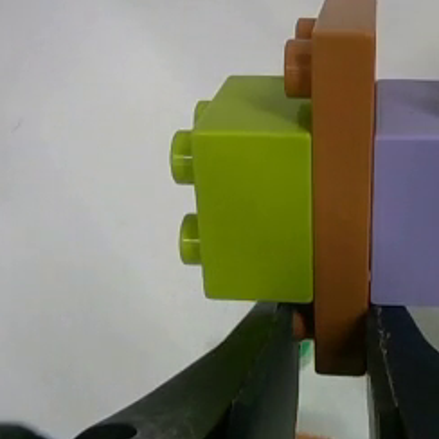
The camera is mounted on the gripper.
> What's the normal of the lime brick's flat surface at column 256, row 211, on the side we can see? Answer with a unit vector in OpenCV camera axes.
[-0.26, 0.44, -0.86]
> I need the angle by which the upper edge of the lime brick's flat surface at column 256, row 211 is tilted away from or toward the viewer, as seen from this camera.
Toward by 26 degrees
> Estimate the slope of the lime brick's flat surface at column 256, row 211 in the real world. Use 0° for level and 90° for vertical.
48 degrees
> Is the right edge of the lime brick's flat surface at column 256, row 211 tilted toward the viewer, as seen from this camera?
Yep
